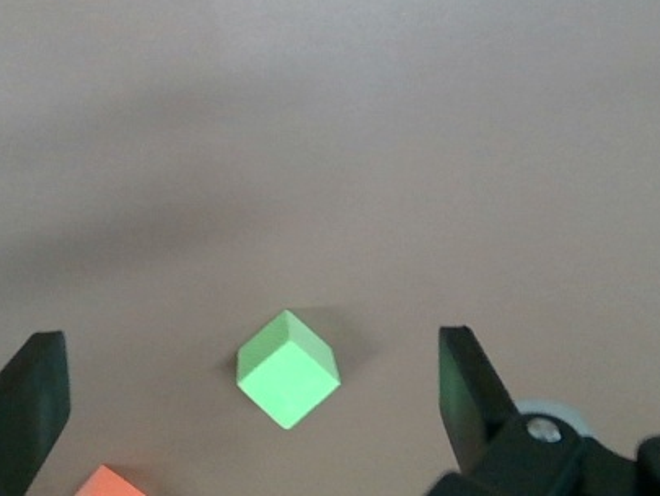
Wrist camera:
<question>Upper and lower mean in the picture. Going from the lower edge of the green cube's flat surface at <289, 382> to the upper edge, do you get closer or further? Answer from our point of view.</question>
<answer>Closer</answer>
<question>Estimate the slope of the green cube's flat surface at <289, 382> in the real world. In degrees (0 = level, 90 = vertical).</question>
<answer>1 degree</answer>
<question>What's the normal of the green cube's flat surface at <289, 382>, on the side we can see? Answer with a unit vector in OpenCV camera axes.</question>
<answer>x=0.10, y=0.32, z=-0.94</answer>
